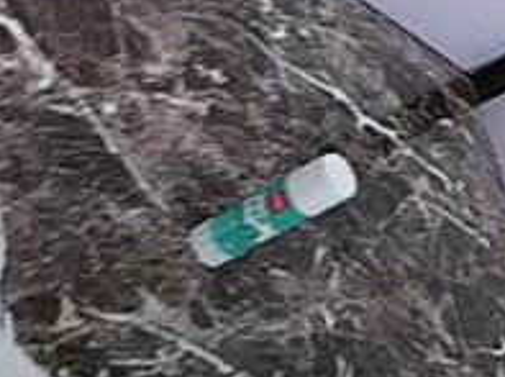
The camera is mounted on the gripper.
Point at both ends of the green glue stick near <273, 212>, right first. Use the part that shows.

<352, 170> and <195, 254>

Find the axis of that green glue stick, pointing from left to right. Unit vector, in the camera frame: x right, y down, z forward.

x=0.75, y=-0.42, z=-0.51

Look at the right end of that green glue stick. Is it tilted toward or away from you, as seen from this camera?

toward

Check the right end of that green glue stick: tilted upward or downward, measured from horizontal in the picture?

up

